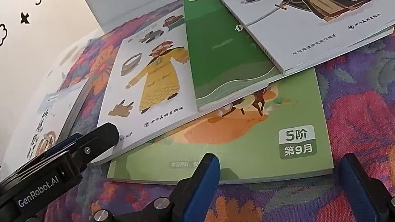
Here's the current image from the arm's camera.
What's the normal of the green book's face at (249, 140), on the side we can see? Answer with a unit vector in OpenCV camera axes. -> x=-0.47, y=-0.58, z=-0.67
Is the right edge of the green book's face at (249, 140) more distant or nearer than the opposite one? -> nearer
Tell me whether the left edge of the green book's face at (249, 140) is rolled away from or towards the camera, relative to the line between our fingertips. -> away from the camera
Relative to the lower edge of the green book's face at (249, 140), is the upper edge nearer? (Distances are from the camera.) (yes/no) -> no
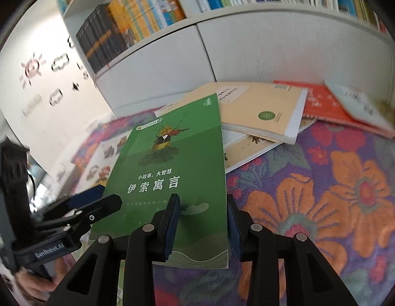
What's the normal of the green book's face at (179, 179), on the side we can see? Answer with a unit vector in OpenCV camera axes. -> x=-0.37, y=-0.62, z=-0.69
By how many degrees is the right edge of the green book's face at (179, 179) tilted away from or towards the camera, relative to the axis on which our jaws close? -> towards the camera by 21 deg
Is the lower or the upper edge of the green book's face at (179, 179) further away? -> the upper edge
